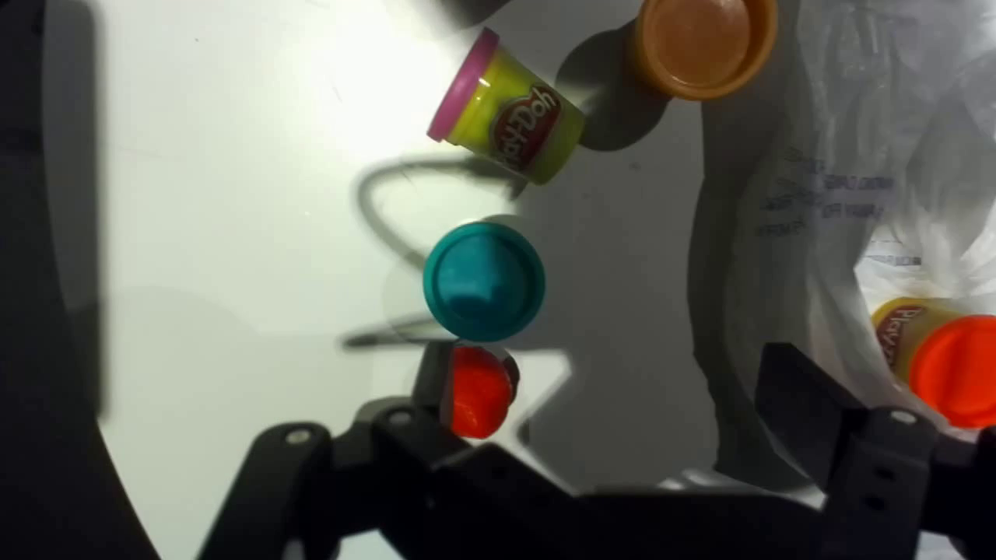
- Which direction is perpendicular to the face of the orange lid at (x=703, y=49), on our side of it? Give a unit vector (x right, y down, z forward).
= [0.01, 0.26, -0.97]
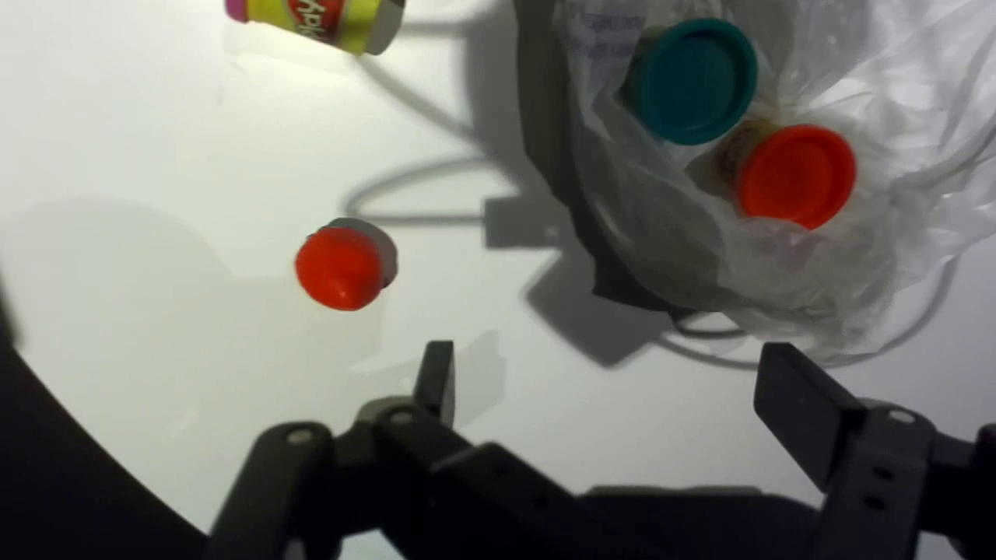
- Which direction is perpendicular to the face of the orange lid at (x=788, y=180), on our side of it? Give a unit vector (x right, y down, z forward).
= [0.03, 0.38, -0.93]
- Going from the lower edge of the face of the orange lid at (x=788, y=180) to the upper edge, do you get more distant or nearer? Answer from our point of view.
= nearer
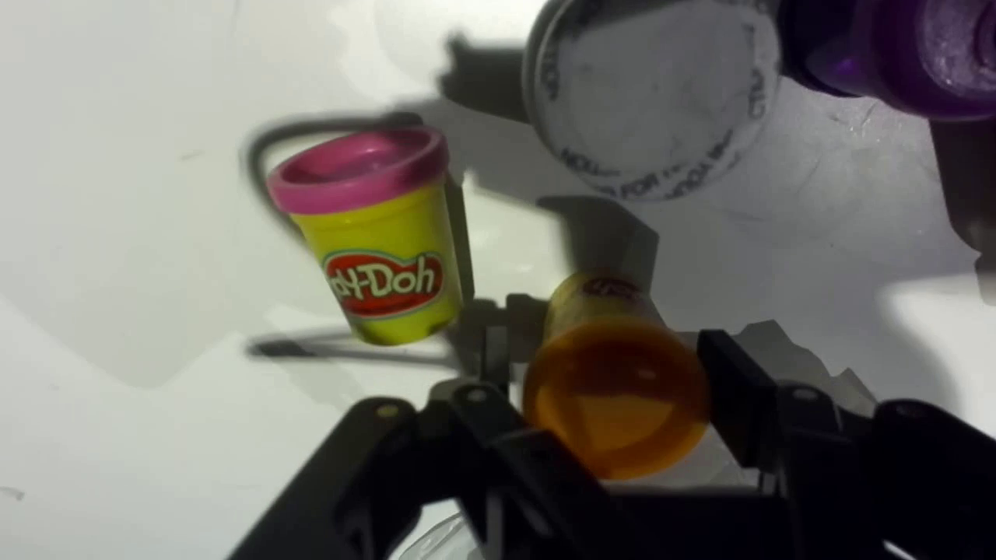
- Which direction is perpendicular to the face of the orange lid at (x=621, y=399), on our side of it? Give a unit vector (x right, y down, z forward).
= [-0.14, 0.26, -0.96]
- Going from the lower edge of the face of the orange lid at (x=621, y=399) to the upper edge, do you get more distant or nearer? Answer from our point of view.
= nearer
